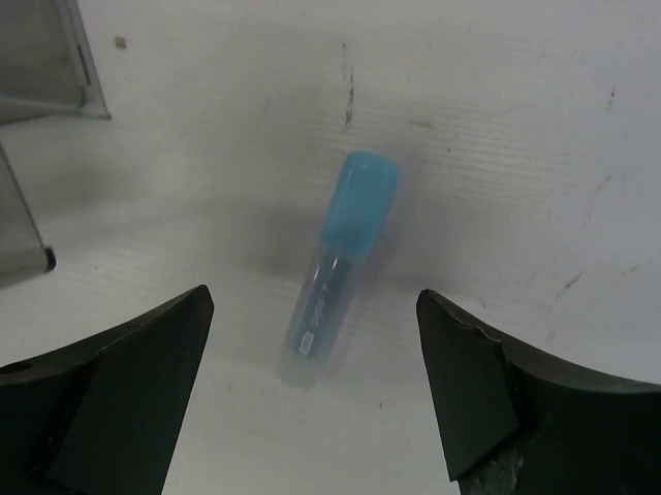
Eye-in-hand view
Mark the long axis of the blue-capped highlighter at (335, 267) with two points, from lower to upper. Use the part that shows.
(296, 384) and (374, 153)
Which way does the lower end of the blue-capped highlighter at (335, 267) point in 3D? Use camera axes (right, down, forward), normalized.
[-0.29, 0.88, 0.37]
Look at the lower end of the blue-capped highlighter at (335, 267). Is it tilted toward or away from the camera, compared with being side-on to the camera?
Away.
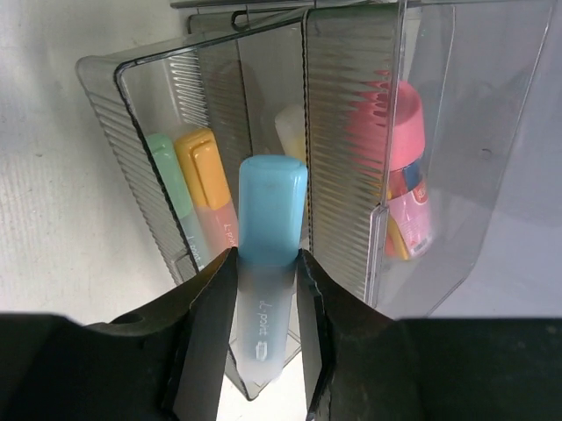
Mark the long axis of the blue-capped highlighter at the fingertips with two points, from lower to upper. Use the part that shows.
(259, 383) and (271, 154)
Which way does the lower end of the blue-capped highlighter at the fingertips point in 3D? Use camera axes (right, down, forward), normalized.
[-0.06, 0.92, 0.39]
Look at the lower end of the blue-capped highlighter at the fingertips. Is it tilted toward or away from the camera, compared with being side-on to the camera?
Away.
